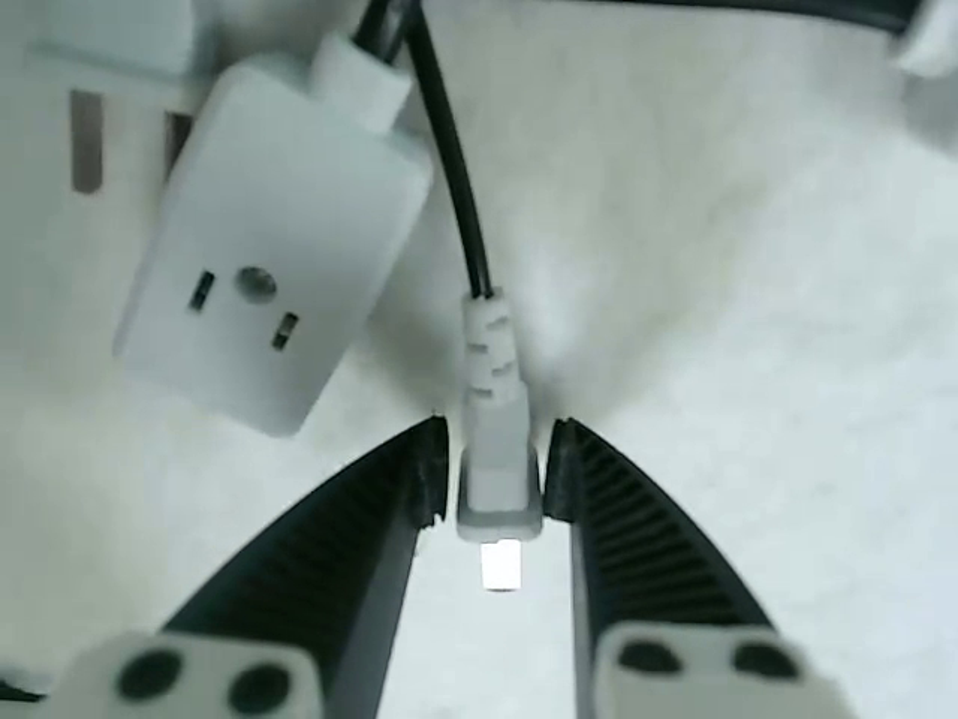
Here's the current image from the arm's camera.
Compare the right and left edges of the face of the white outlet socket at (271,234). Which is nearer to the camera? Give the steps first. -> Normal (right, down, forward): (-0.07, 0.48, -0.87)
Result: The right edge
